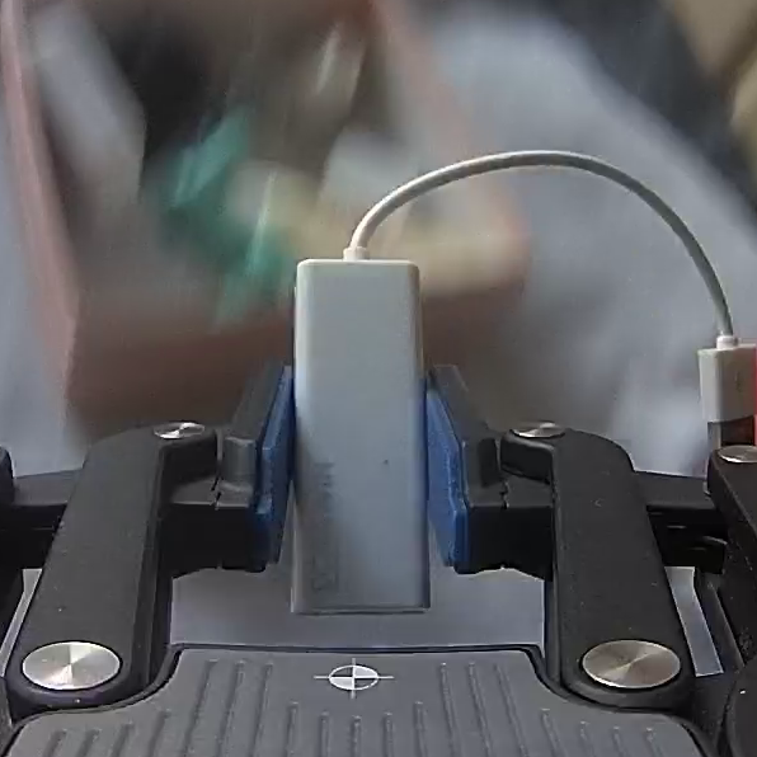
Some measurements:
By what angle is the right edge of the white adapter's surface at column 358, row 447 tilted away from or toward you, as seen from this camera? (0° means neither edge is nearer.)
3 degrees away
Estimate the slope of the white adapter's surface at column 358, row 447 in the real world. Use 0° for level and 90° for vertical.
18 degrees
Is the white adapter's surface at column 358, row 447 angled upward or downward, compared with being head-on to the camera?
Up
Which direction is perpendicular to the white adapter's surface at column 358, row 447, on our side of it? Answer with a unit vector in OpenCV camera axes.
[0.07, -0.32, -0.95]
